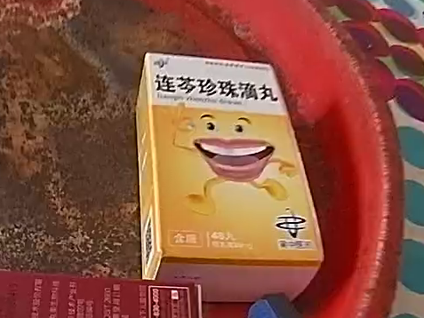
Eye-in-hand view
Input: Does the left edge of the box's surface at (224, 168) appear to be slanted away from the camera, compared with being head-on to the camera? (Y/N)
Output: N
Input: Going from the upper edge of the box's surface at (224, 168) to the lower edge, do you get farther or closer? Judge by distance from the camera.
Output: closer
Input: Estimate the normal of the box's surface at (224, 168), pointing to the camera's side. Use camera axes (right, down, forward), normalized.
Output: [0.25, -0.62, -0.74]
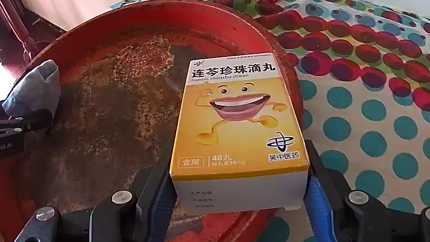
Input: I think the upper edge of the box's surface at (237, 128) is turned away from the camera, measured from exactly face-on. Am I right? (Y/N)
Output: Y
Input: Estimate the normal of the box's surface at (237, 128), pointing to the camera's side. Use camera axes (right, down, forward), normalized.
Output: [-0.12, -0.72, -0.68]
